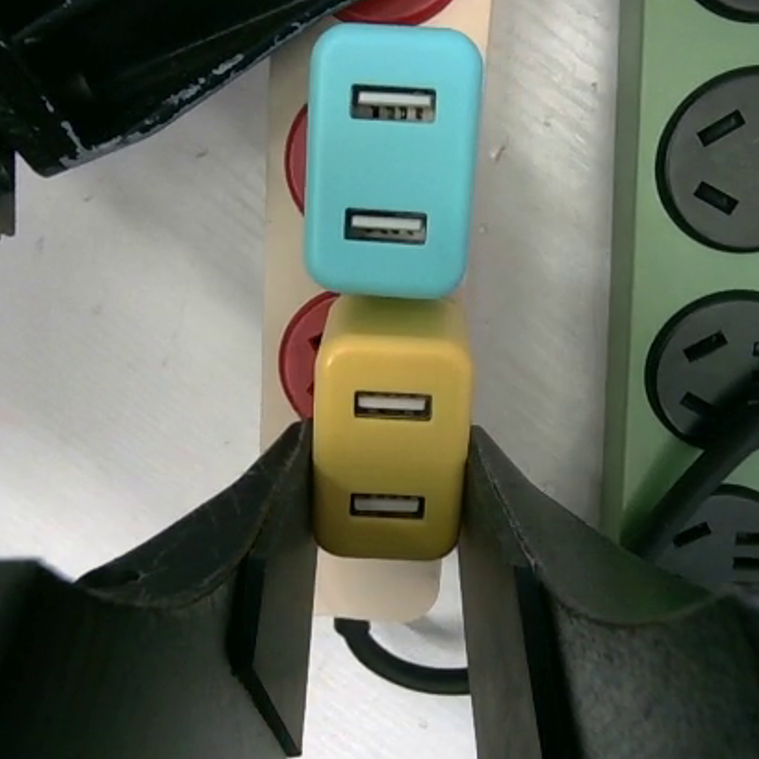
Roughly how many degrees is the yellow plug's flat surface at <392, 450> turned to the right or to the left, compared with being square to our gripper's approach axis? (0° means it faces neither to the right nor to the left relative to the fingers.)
0 degrees
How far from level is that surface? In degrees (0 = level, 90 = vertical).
10 degrees
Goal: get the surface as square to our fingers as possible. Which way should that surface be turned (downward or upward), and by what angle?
turn it downward by 37 degrees
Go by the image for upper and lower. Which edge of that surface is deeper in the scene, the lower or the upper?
the lower edge
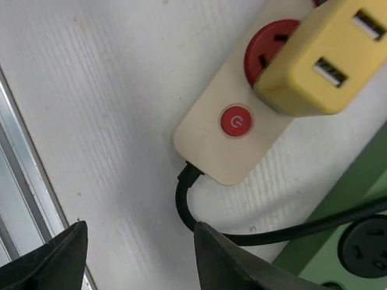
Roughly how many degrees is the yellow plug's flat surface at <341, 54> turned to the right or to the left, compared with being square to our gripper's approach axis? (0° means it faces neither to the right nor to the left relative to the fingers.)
to the left by 7 degrees
